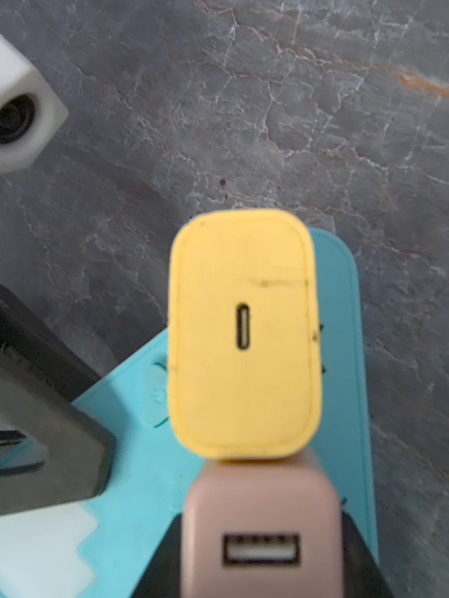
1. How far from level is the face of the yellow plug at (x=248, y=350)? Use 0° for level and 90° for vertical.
15 deg
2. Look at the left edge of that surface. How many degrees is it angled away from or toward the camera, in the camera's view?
3 deg away from the camera
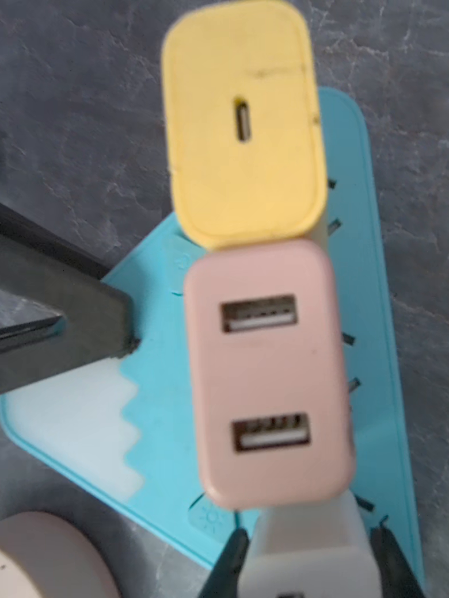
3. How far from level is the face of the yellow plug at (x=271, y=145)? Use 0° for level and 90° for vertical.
14 deg
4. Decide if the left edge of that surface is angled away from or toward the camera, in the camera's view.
away from the camera
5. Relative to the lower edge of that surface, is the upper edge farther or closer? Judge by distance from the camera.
farther
